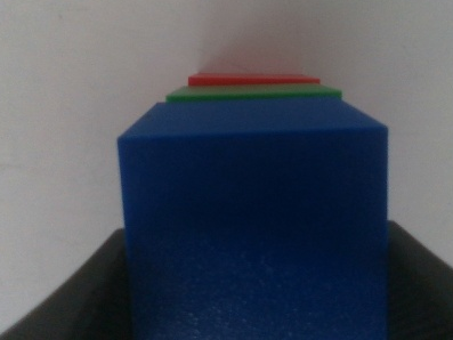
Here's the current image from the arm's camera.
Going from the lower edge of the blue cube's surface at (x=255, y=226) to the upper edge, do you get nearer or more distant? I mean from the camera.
nearer
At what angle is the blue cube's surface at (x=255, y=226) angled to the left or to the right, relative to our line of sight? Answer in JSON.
{"direction": "right", "degrees": 5}
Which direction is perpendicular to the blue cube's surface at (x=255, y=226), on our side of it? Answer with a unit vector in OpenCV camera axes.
(0.03, 0.16, -0.99)
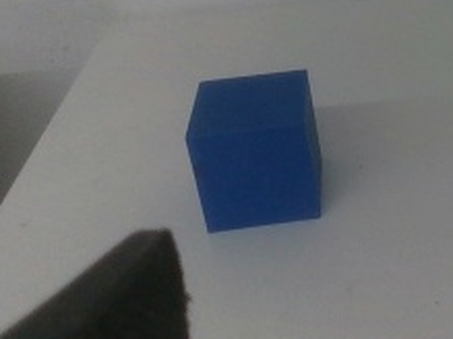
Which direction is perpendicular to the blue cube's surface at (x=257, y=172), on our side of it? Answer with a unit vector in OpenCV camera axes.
(-0.06, 0.58, -0.81)
